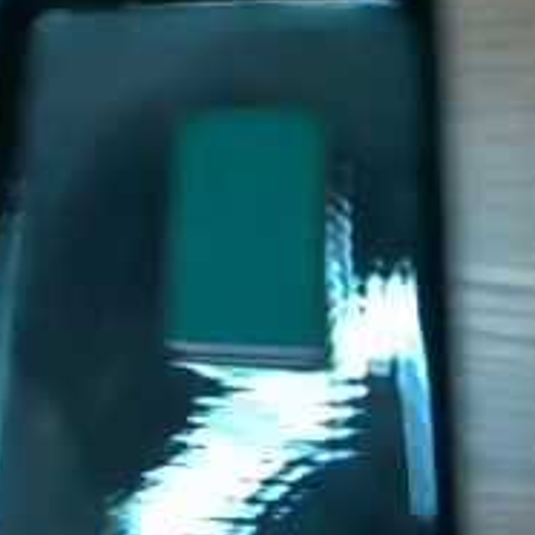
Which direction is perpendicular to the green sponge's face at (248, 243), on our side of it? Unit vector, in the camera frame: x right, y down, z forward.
[-0.11, -0.20, -0.97]

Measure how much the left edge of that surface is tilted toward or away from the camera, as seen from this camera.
8 degrees away from the camera

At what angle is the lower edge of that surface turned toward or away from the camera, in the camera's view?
13 degrees toward the camera

